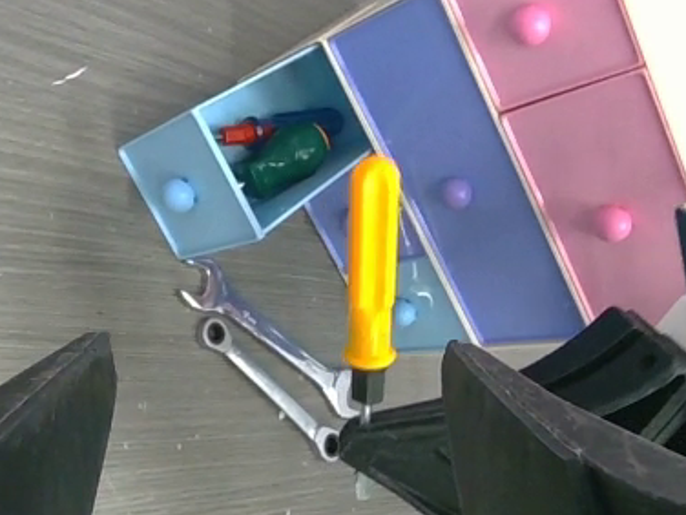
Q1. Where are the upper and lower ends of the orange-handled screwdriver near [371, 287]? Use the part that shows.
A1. [375, 156] and [367, 419]

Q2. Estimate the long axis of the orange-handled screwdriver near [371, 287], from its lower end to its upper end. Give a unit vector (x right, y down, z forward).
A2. (0.01, -0.96, -0.28)

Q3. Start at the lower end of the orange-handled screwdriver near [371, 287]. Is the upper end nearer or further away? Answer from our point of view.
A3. Nearer

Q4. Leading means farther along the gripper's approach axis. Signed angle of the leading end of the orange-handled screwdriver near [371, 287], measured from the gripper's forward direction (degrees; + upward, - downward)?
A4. 57

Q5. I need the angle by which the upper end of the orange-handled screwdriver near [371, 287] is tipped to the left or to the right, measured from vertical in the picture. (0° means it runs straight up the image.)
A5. 2° right

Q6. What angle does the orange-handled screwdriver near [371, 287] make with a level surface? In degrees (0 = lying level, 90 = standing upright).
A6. 20°

